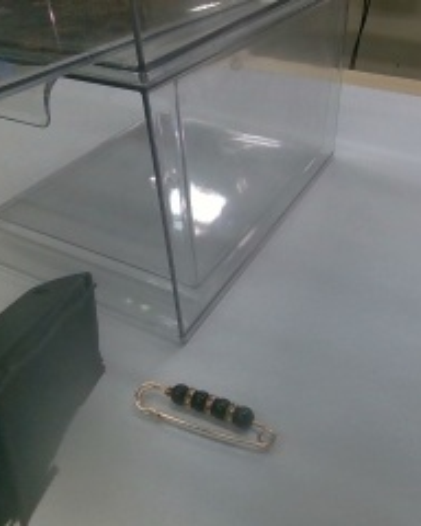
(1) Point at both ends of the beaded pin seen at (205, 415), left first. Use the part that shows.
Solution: (136, 391) and (275, 439)
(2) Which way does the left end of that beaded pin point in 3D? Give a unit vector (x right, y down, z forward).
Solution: x=-0.90, y=-0.22, z=0.38
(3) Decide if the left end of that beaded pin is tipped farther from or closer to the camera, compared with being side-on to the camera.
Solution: Farther from the camera.
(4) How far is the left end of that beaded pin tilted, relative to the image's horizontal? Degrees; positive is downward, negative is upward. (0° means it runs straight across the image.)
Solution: -19
